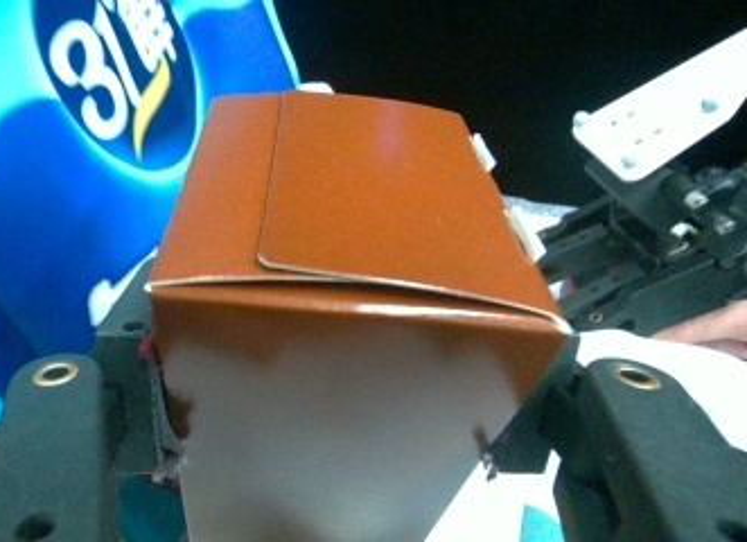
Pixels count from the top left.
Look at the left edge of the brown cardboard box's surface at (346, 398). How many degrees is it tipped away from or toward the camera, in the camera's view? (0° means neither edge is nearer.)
toward by 5 degrees
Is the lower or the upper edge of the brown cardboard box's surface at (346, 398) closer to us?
upper
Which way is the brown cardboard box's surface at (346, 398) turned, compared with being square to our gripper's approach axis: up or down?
down
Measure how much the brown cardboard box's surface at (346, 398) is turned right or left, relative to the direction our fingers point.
left by 3 degrees
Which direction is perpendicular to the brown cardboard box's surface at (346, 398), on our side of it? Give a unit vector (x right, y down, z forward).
x=0.11, y=0.63, z=-0.77
